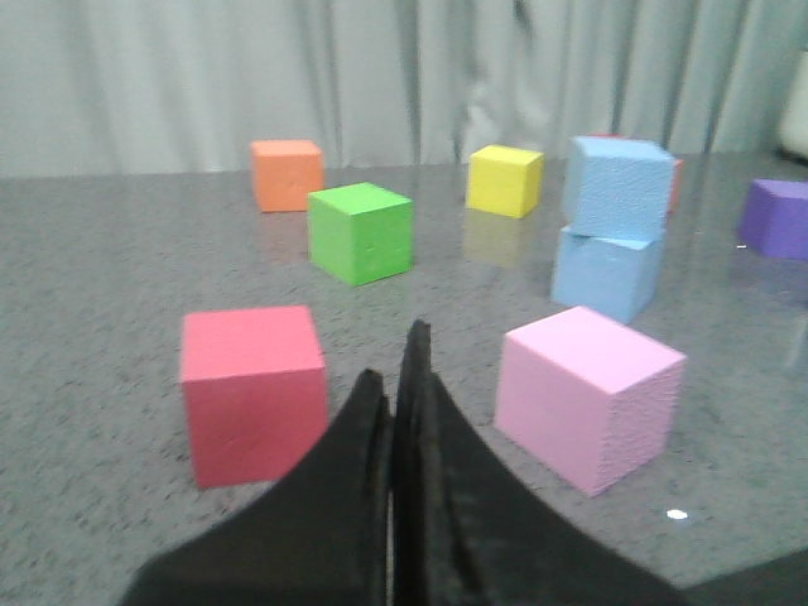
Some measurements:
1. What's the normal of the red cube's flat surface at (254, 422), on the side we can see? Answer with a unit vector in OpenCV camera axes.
(0.24, 0.45, -0.86)
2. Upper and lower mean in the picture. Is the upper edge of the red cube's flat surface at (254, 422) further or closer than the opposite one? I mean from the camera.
Closer
